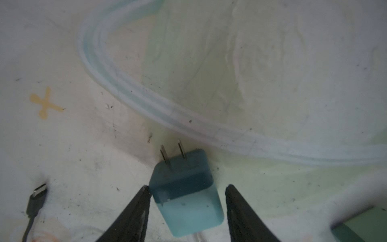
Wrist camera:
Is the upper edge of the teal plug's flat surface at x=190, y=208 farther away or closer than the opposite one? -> Closer.
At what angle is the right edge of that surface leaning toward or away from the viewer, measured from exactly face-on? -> Away by 3°.
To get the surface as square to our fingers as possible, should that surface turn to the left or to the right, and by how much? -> Turn it left by 1°.
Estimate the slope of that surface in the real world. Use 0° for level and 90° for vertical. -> 2°.
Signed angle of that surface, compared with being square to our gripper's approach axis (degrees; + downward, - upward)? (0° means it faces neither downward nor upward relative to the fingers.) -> -11
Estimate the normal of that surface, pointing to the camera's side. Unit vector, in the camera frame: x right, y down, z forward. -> (0.06, 0.29, -0.95)
